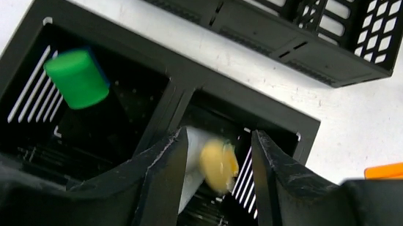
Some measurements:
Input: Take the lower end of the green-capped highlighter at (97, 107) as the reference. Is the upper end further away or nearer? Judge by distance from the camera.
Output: nearer
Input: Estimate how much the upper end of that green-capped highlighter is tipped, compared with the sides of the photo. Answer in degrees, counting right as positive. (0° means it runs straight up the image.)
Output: -33
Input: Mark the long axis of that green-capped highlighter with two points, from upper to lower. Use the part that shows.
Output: (62, 53) and (130, 156)
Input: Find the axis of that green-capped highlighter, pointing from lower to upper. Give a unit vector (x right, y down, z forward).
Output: [-0.17, -0.65, -0.74]
